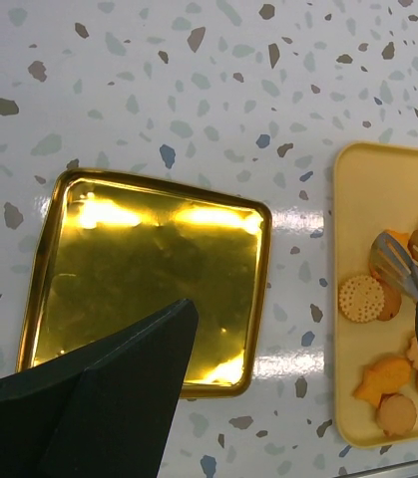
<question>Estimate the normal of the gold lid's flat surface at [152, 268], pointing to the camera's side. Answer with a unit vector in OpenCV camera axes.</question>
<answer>x=0.07, y=-0.09, z=-0.99</answer>
